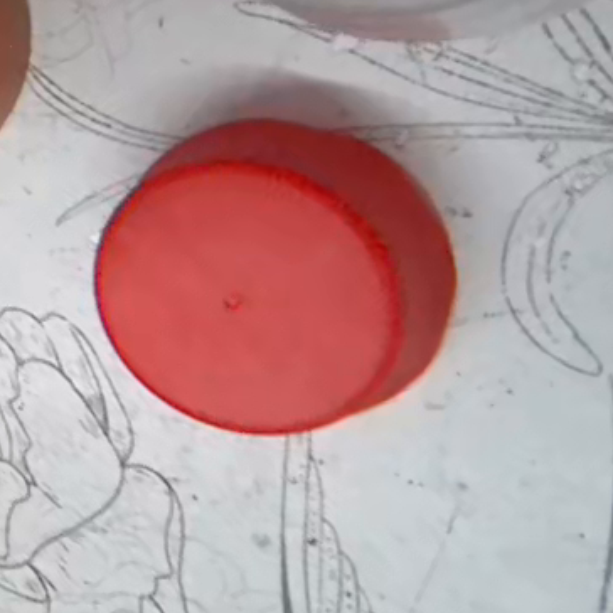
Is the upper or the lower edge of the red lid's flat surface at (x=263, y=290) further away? lower
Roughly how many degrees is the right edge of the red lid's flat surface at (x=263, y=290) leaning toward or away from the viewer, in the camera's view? toward by 13 deg
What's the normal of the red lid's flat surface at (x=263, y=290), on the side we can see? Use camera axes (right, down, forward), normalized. x=-0.20, y=0.25, z=-0.95
